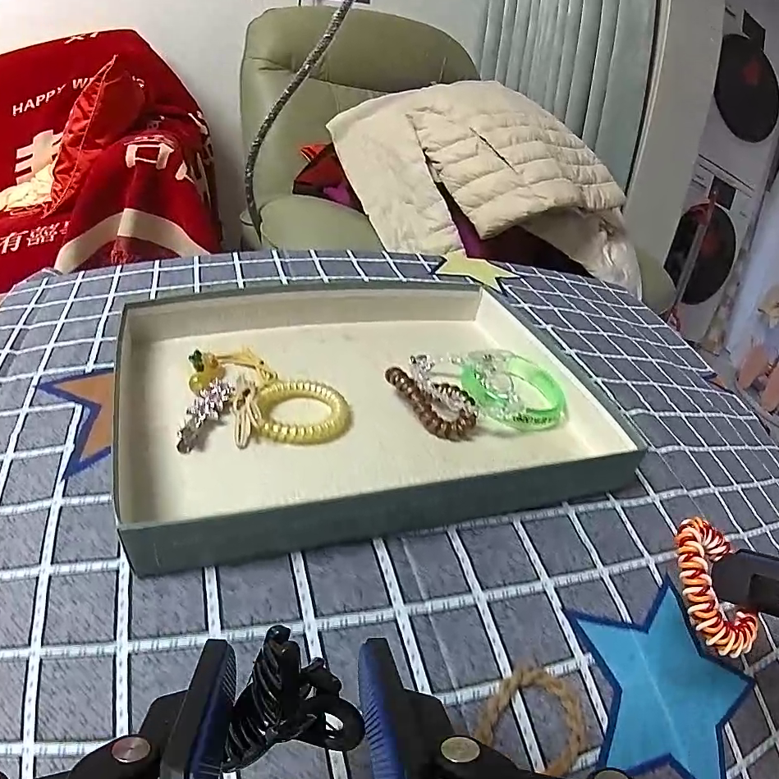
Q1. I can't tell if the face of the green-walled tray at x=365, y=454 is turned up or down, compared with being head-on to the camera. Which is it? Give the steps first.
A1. Normal (right, down, forward): [0.17, -0.81, -0.55]
Result: Up.

